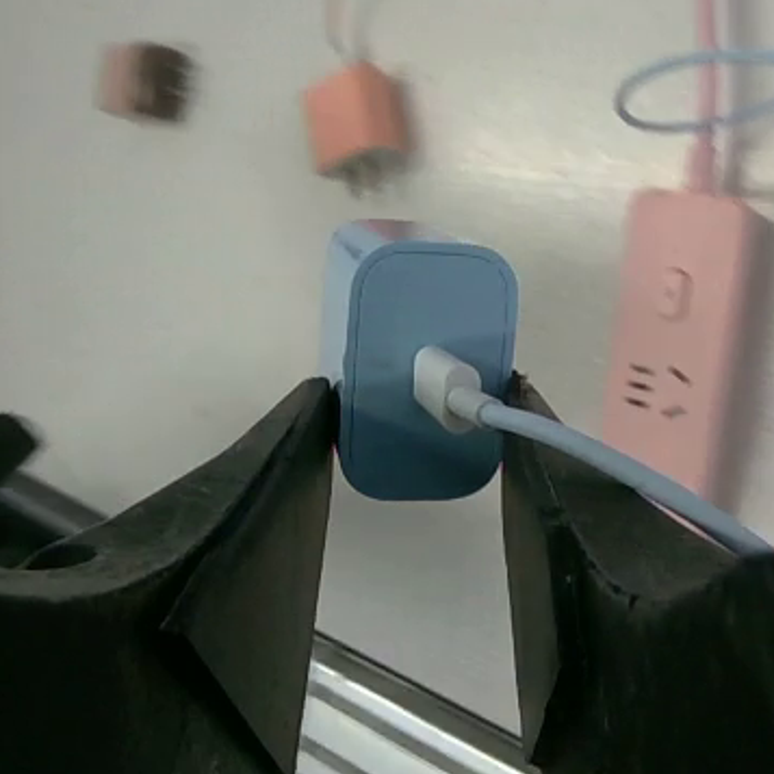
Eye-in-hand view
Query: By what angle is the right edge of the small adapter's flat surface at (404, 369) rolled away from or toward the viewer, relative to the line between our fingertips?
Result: Away by 12°.
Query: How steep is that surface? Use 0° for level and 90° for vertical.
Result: 44°.
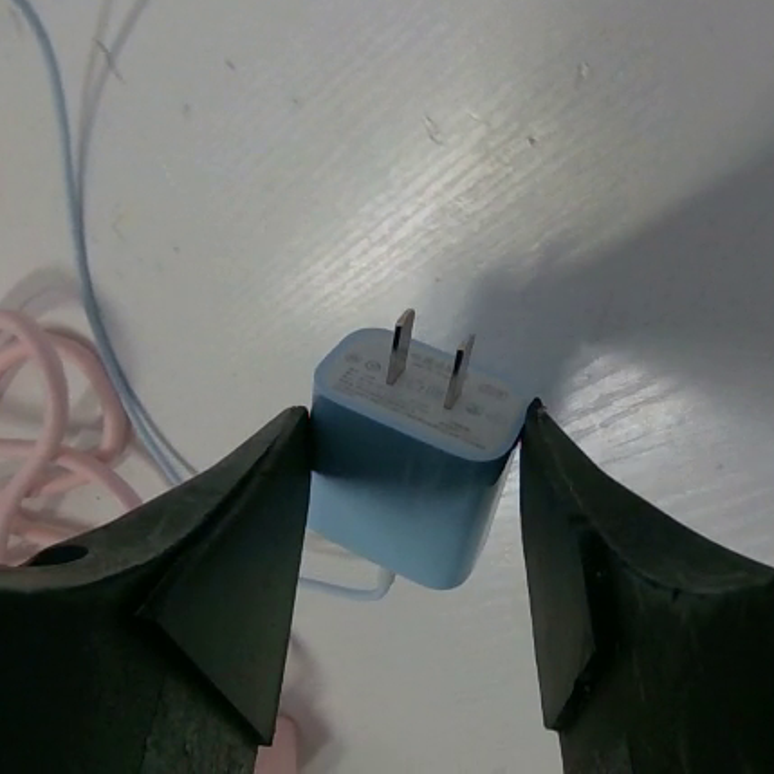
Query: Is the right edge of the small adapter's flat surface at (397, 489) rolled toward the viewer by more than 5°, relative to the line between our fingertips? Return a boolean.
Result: True
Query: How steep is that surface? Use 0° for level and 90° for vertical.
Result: 12°.
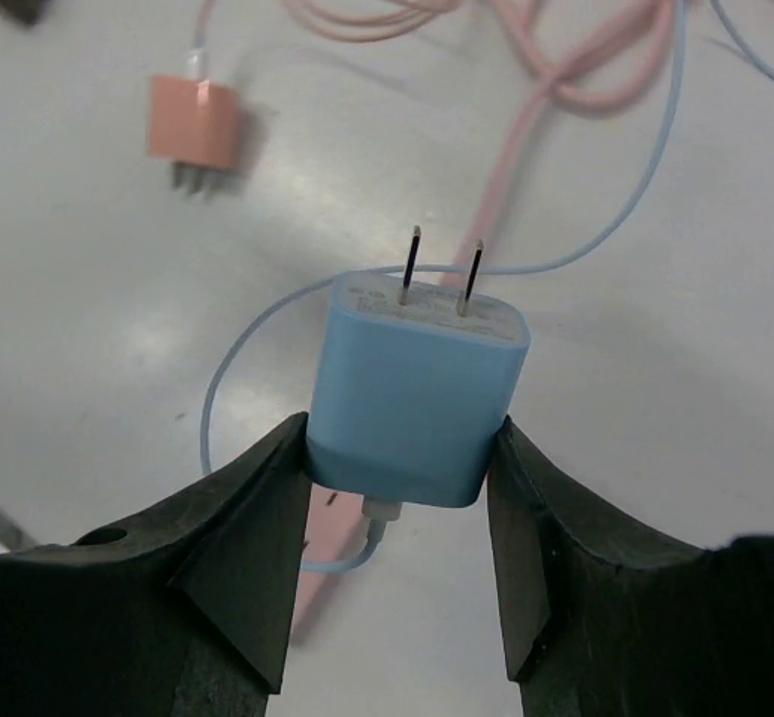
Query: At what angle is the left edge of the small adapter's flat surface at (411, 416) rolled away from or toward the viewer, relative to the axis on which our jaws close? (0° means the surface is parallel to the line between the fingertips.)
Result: 0°.
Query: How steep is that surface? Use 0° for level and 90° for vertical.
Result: 31°.
